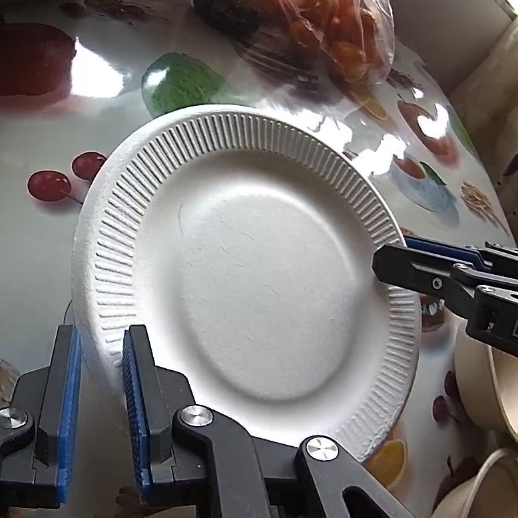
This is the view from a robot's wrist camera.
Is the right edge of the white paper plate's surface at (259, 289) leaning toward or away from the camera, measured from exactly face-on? away
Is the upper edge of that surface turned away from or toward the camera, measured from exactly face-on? away
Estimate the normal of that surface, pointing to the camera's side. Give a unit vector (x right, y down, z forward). (0.54, -0.34, -0.77)
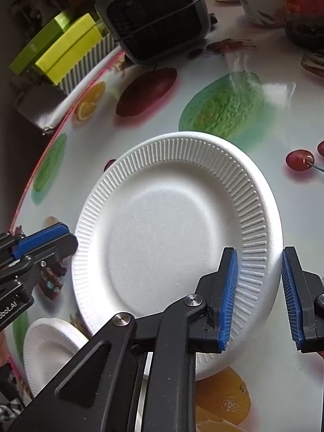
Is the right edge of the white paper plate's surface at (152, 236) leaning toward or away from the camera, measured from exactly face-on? toward
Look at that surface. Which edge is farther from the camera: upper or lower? upper
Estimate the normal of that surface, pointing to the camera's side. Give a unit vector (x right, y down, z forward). (-0.53, -0.29, -0.79)
